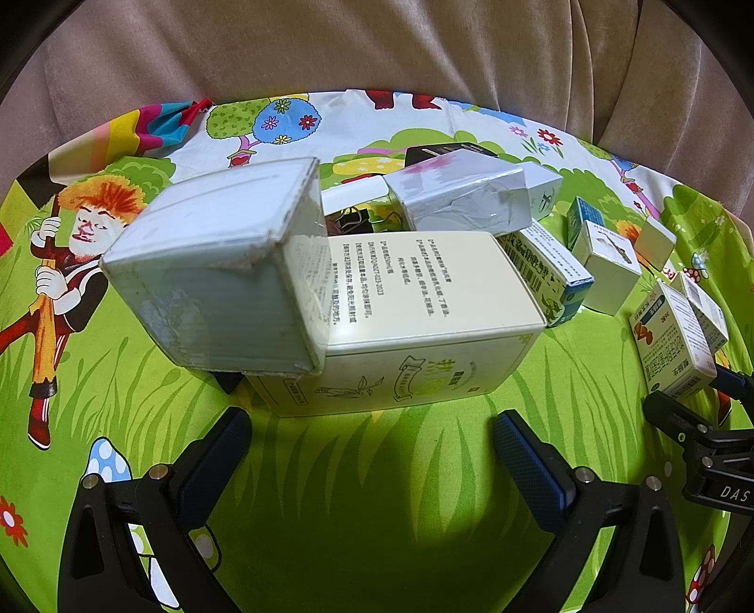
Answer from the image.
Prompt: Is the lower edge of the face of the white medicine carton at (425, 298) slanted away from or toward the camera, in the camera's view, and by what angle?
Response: Toward the camera by 42 deg.

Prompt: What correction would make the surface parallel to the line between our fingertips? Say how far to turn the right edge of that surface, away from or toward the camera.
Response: 0 deg.

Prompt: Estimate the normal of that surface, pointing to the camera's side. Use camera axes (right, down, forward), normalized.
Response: [0.03, -0.65, -0.76]

